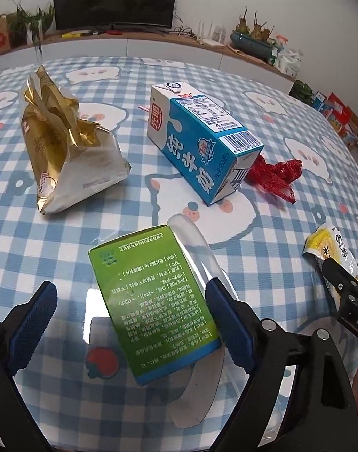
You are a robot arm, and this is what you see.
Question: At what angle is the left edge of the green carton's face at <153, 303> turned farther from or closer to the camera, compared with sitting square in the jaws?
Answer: 2° closer

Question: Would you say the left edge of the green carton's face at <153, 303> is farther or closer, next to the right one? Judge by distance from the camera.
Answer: Closer

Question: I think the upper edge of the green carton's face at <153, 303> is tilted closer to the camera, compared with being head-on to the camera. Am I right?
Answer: Nope

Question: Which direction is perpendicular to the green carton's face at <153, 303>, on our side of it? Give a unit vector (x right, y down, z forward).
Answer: (0.25, -0.48, -0.84)

